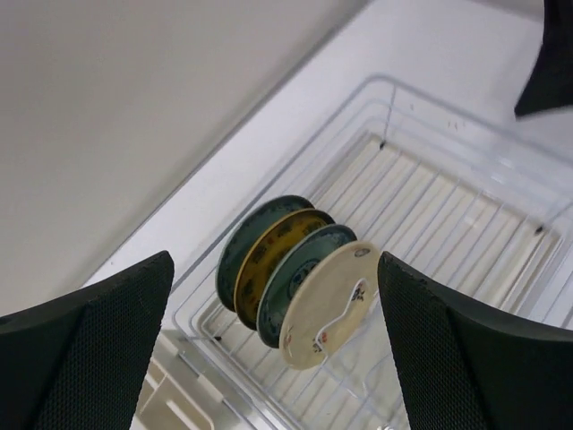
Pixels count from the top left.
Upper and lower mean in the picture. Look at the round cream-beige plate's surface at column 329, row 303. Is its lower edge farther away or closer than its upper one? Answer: farther away
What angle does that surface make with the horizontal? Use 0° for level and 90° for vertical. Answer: 75 degrees
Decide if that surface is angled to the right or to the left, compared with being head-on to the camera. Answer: right
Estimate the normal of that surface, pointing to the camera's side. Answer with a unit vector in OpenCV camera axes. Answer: x=0.66, y=0.38, z=-0.65
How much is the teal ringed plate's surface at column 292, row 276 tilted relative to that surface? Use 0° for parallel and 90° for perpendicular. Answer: 3 degrees
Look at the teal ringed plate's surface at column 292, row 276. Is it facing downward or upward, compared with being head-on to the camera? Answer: down
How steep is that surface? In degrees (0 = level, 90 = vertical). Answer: 71 degrees
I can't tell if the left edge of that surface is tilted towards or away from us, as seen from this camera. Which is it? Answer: towards
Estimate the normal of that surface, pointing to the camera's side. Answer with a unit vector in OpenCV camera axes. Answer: x=0.63, y=0.34, z=-0.70
